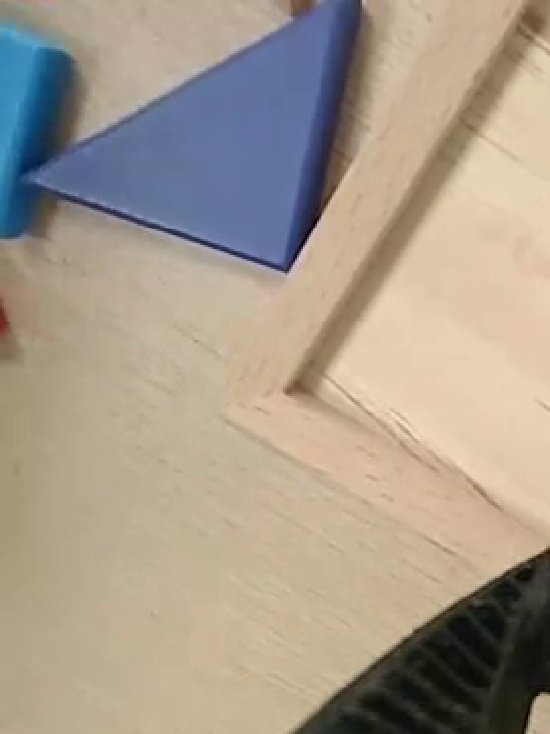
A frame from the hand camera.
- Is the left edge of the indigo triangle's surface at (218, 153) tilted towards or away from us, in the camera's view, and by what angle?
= Away from us by 20°.
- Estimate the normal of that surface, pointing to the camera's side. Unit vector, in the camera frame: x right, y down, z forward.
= [-0.30, 0.19, -0.93]
